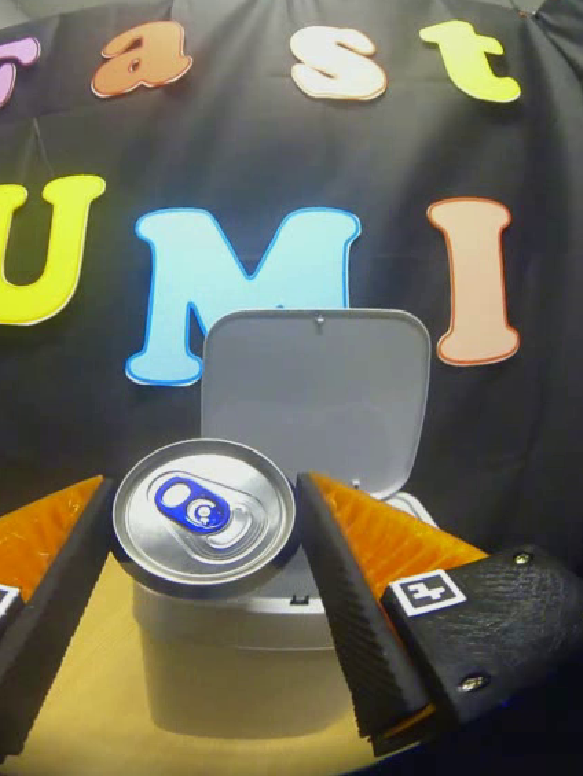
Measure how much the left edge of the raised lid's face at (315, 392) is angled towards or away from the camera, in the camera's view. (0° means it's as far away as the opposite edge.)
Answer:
5° towards the camera
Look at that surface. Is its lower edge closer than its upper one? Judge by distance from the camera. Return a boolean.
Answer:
false
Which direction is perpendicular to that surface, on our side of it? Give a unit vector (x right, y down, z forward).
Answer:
x=0.03, y=0.24, z=-0.97
